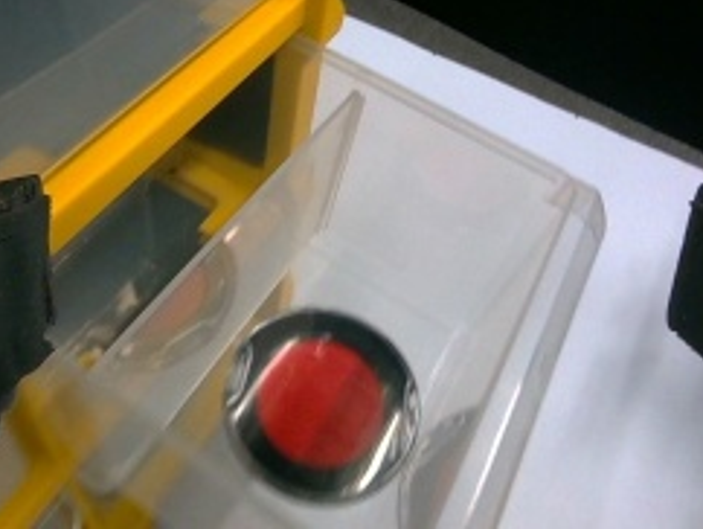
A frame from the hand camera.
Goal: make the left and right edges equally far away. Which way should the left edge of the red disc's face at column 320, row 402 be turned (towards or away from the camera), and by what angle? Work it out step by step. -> Normal (right, down, forward): x=0.13, y=-0.54, z=-0.83
Result: turn it away from the camera by 6°
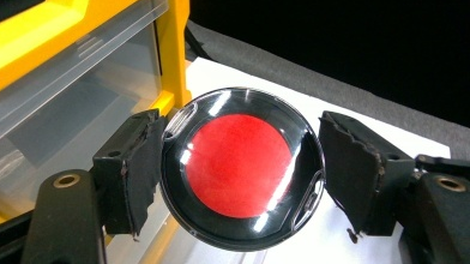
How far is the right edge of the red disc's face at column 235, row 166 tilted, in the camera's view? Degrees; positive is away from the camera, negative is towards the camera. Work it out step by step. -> Normal (right, down, forward): x=0.11, y=-0.39, z=-0.91
Result: 7
